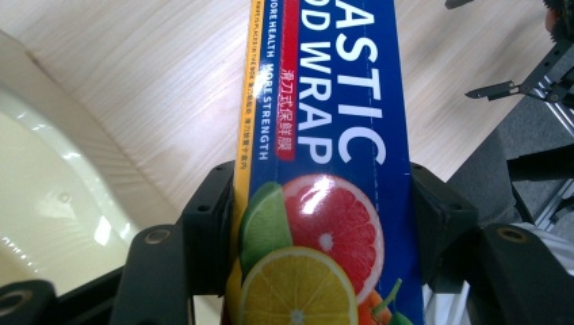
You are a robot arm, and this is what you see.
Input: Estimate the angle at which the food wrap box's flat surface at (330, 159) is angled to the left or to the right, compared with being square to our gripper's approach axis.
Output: Right by 8°.
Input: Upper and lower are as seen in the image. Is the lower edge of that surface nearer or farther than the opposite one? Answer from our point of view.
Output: Nearer.
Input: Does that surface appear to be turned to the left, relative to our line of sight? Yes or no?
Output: No.
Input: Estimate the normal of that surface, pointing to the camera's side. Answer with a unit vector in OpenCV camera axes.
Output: [0.10, -0.33, -0.94]
